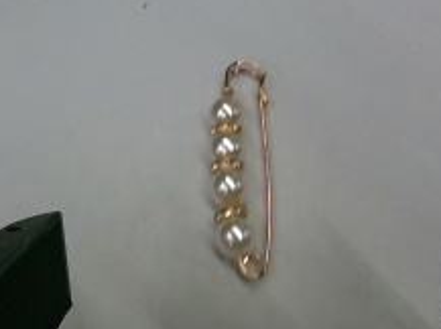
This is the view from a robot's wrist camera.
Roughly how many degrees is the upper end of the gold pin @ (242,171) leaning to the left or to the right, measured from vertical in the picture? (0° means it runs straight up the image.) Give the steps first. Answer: Ends: upper (239,59); lower (246,279)
Result: 2 degrees to the left
